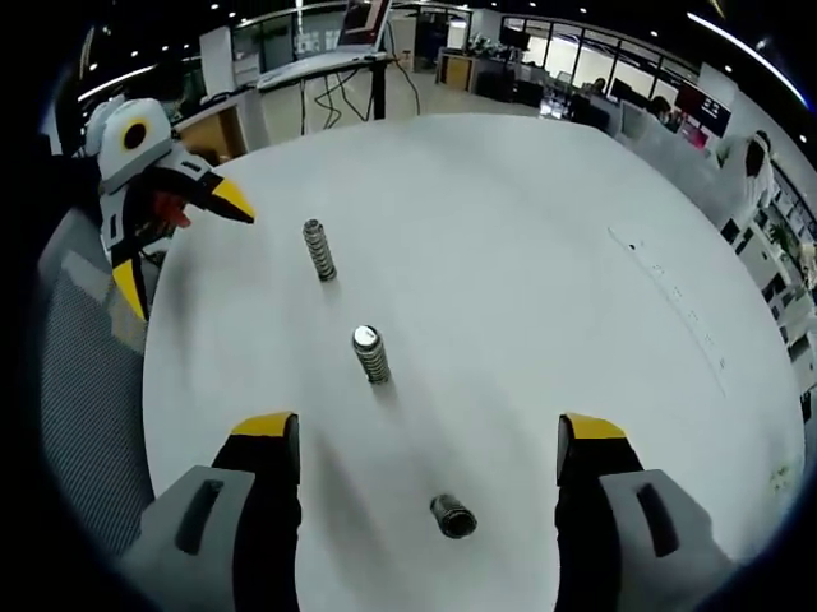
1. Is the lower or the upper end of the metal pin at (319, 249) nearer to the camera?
Upper.
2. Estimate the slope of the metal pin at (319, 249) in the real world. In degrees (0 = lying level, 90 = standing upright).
88 degrees.
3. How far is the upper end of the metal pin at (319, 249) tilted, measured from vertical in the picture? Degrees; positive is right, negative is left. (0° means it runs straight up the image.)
-19
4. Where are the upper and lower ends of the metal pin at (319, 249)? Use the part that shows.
(309, 219) and (329, 279)
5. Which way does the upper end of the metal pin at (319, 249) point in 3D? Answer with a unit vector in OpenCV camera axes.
[-0.02, -0.57, -0.82]
